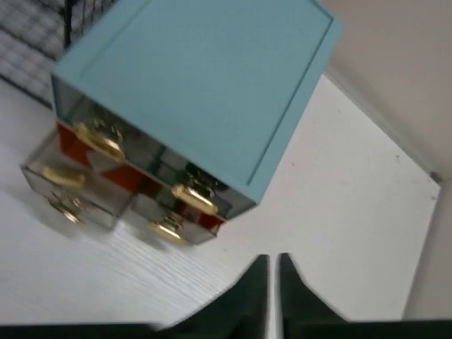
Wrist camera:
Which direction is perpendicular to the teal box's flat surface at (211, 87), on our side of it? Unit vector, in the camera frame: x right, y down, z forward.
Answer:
(0.35, -0.32, -0.88)
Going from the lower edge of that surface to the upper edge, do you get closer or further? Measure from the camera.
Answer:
Further
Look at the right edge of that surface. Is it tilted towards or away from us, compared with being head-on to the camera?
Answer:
Away from us
